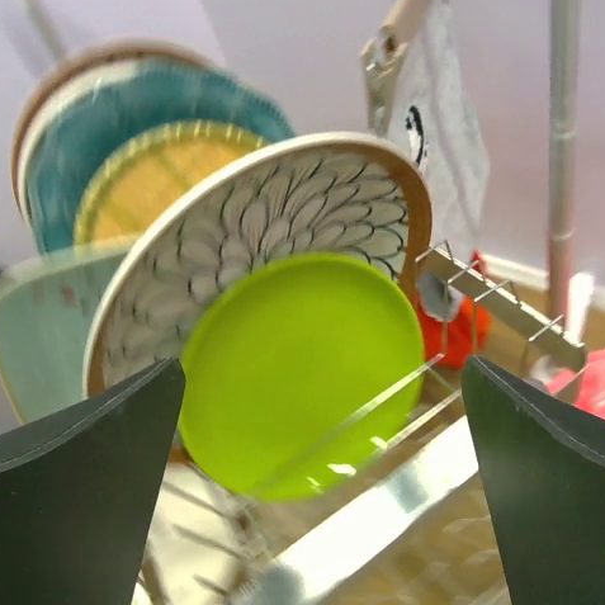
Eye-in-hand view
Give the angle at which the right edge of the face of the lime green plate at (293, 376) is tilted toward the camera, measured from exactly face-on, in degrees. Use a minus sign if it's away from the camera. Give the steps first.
Normal (right, down, forward): x=0.34, y=0.17, z=-0.93
Result: -20

